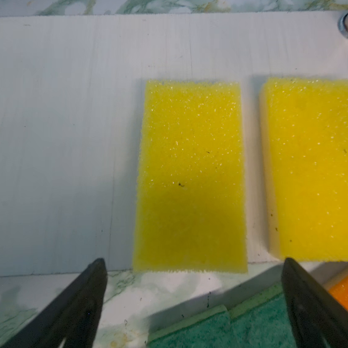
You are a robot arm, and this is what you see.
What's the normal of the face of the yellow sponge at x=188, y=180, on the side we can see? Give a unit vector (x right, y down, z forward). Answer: (-0.06, -0.18, -0.98)
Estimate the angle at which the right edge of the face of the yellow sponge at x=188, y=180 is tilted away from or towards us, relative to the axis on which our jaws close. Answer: Away from us by 1°.
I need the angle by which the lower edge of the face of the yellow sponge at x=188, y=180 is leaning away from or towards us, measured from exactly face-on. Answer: Towards us by 9°.
